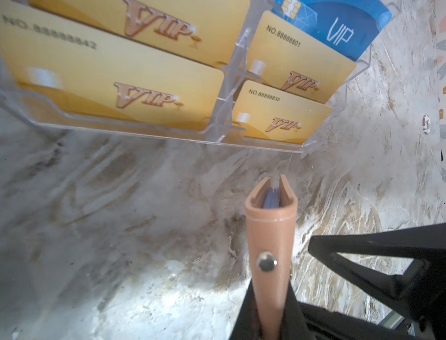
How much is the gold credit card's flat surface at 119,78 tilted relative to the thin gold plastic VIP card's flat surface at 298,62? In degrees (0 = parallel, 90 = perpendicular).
1°

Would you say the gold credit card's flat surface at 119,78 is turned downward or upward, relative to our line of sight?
down

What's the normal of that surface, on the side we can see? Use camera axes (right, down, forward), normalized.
(0.18, 0.83, -0.53)

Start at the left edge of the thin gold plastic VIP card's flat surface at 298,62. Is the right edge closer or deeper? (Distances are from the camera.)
deeper

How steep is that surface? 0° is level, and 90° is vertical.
60°

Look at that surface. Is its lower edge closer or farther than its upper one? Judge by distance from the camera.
farther

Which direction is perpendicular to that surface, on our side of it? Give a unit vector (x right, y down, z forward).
(0.18, 0.83, -0.52)

